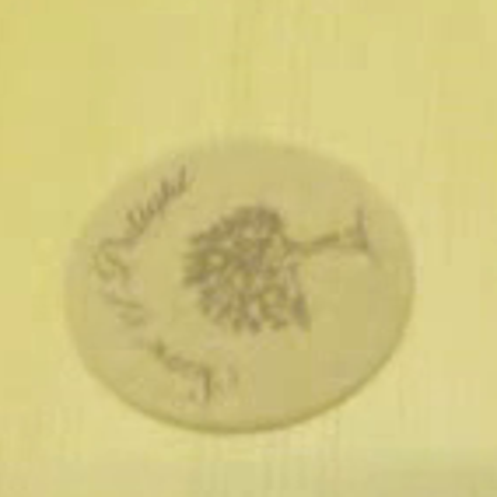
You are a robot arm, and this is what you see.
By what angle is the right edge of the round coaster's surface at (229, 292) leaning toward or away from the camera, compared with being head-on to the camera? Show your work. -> Normal (right, down, forward): (-0.04, -0.55, -0.83)
Result: toward the camera by 4 degrees
